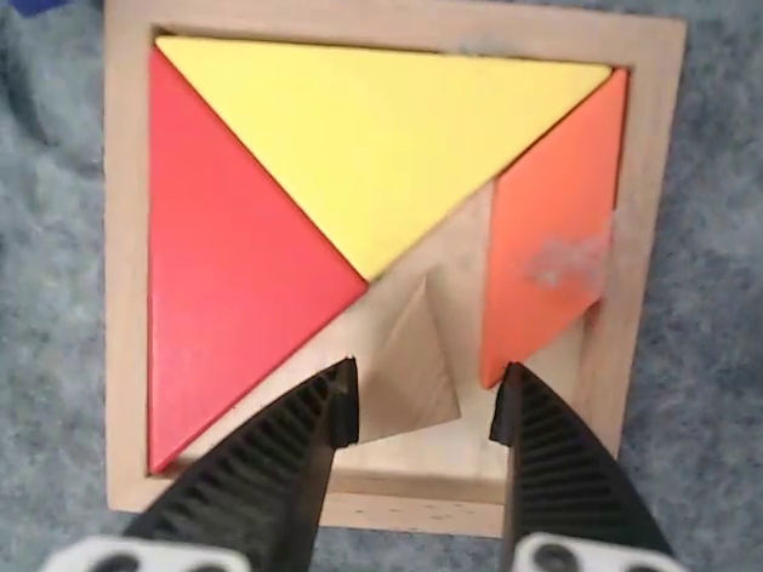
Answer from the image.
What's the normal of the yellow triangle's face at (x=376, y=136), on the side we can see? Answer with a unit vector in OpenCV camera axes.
x=-0.02, y=0.15, z=-0.99
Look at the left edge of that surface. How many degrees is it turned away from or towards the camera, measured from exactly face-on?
Away by 2 degrees.
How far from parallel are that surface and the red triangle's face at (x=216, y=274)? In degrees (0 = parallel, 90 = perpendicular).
1 degree.
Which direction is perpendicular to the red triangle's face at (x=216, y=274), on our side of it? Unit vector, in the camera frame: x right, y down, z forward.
x=-0.05, y=0.16, z=-0.99
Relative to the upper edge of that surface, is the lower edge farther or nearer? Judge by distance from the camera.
Farther.
